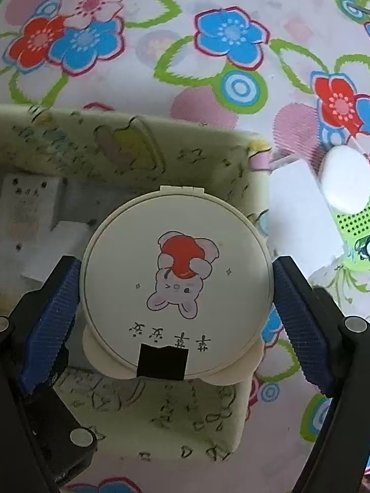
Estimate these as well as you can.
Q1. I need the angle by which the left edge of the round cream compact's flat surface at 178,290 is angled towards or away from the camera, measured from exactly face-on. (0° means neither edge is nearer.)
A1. Towards by 1°

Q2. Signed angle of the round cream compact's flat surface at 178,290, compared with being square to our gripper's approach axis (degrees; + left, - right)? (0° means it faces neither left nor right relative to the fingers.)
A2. 0

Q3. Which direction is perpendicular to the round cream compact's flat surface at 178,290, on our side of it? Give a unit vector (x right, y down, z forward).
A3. [0.03, -0.03, -1.00]

